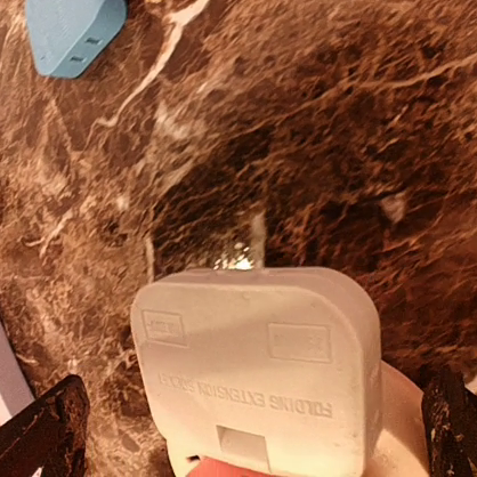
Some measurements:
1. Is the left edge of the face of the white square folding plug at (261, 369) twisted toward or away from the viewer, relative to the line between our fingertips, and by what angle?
Away by 27°
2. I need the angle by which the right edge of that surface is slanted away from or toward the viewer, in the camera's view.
Toward by 30°
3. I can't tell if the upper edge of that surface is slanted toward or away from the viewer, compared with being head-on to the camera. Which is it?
Toward
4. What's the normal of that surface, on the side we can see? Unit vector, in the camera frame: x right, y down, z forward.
(-0.49, 0.18, -0.85)
